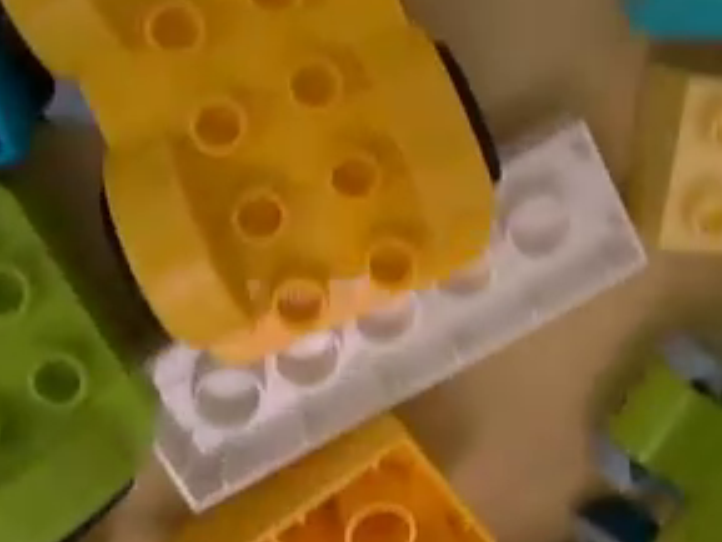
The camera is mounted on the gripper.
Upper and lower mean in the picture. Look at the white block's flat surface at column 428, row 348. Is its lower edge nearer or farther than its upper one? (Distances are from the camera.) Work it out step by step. Normal (right, down, forward): x=0.09, y=0.41, z=-0.91
Result: Farther.
